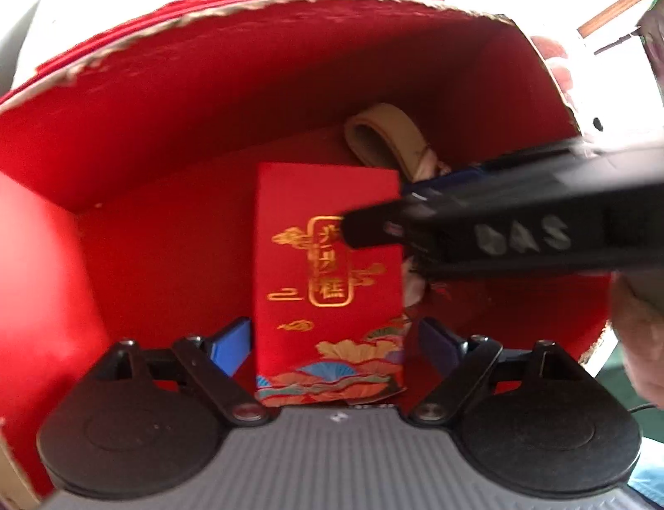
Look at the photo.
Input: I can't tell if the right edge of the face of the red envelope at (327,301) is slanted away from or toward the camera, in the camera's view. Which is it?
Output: Away from the camera.
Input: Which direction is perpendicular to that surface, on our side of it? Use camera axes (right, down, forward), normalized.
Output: x=0.25, y=-0.11, z=-0.96
